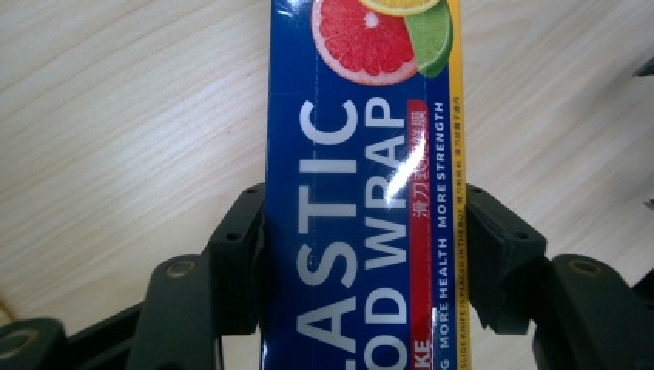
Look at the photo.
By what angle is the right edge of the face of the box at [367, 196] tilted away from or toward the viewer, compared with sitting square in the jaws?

Away from the viewer by 3°

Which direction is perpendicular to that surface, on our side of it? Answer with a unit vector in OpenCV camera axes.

x=0.05, y=-0.13, z=-0.99

